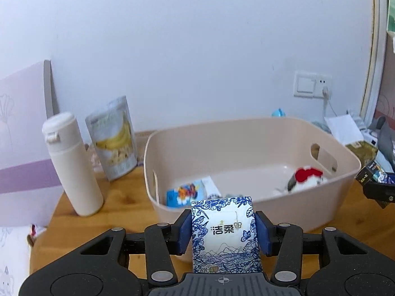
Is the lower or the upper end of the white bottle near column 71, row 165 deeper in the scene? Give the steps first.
Ends: lower column 94, row 213; upper column 55, row 115
Axis, upper to lower (right, down, forward): (0.05, 0.86, 0.50)
Result: Lower
